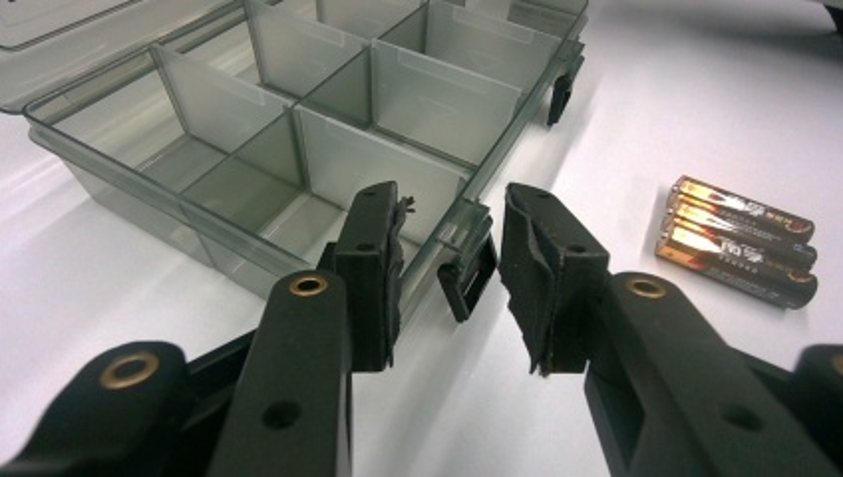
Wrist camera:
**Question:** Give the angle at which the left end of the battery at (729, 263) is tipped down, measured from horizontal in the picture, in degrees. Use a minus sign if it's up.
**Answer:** -22

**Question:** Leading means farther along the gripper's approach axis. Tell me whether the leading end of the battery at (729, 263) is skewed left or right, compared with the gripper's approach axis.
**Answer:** Left

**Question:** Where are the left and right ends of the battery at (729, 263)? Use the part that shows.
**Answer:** (660, 235) and (813, 296)

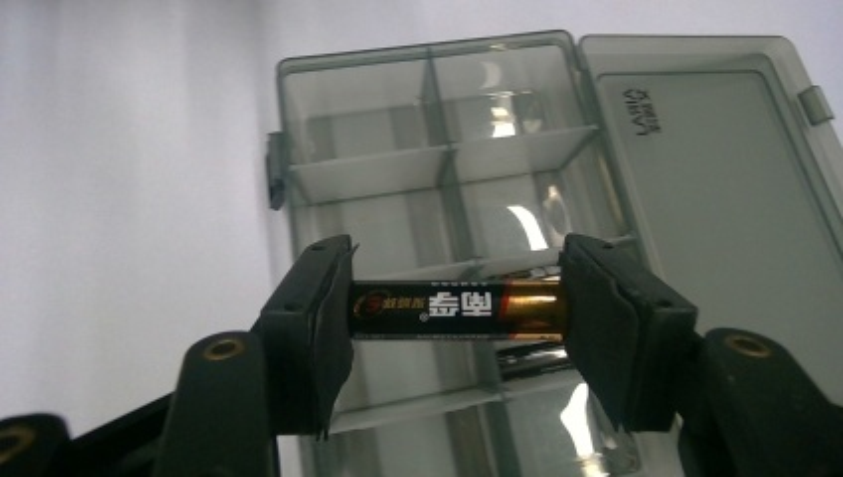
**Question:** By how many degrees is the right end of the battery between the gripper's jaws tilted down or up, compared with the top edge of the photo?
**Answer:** 0 degrees

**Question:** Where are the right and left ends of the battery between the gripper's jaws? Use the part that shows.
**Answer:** (566, 313) and (350, 311)

